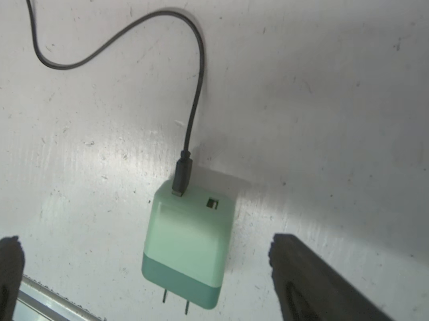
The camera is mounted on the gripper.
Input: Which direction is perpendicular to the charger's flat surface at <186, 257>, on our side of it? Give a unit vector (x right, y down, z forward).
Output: x=-0.06, y=0.27, z=-0.96
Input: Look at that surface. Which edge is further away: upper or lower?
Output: The lower edge
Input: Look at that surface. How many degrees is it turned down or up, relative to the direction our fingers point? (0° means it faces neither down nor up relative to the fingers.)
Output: Up by 23°
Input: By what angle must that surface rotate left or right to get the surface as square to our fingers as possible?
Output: Turn it right by 22°
